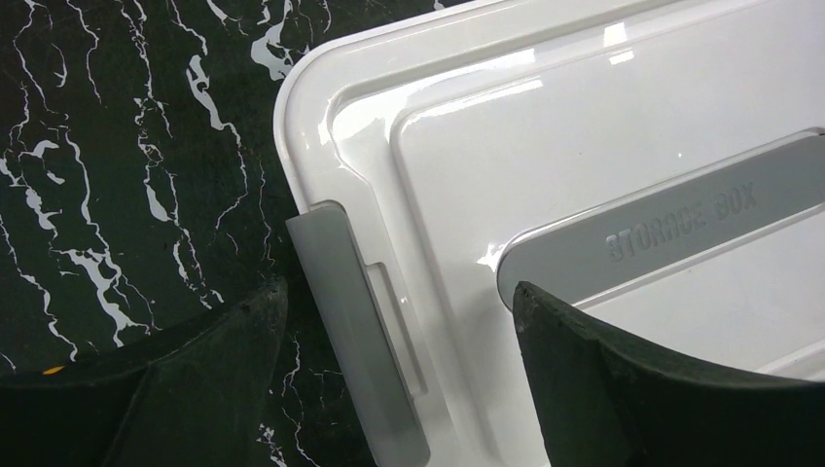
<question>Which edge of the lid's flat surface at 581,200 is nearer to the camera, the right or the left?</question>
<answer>The left edge</answer>
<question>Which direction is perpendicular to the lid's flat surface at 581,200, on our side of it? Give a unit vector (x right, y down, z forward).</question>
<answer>x=0.18, y=-0.01, z=-0.98</answer>
